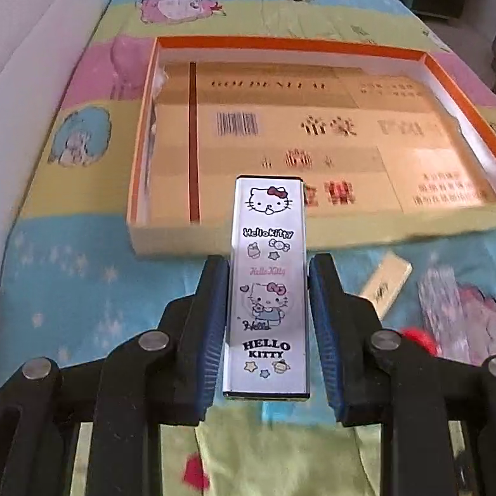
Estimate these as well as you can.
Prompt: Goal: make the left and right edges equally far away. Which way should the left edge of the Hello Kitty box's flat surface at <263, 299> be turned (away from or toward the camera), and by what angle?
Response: turn it 4 deg away from the camera

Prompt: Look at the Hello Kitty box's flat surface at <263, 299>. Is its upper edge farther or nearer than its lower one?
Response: farther

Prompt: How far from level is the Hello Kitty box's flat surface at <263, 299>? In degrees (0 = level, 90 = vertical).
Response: 9 deg

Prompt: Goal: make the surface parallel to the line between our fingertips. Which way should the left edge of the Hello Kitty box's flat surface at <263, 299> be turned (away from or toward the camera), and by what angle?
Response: turn it 4 deg away from the camera

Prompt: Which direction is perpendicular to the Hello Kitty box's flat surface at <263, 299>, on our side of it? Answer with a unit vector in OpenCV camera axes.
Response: (0.04, -0.42, -0.90)

